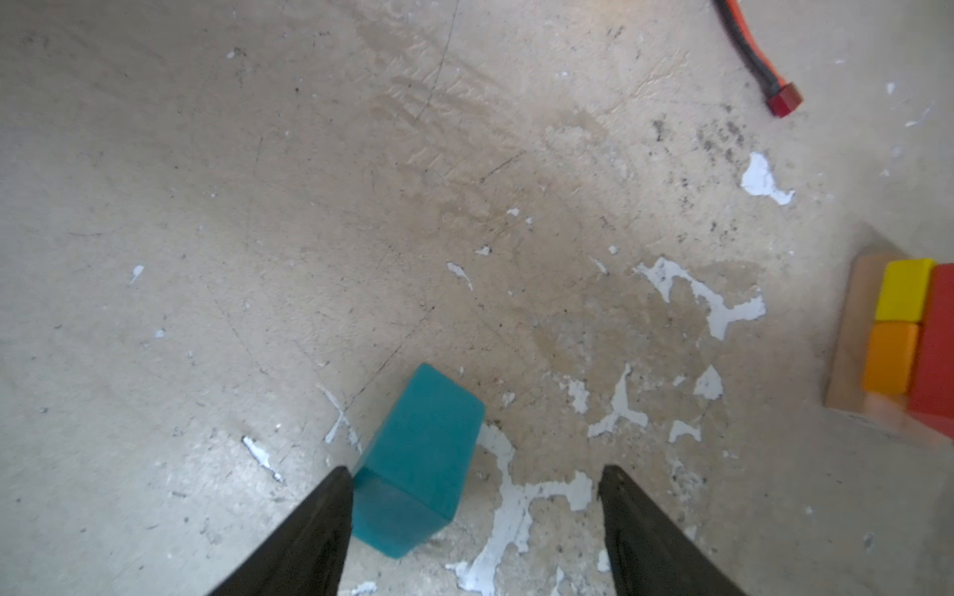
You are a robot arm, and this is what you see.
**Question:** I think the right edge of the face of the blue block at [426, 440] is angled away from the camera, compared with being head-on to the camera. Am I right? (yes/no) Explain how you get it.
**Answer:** Normal (right, down, forward): [0.48, -0.59, -0.65]
Result: yes

